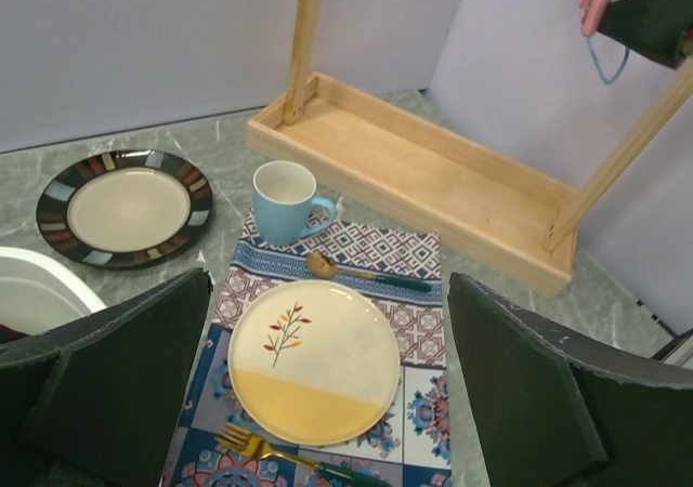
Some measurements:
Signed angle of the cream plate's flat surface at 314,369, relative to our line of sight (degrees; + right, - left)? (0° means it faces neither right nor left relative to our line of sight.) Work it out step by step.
Normal (right, down, forward): (0.20, -0.61, -0.77)
Result: 8
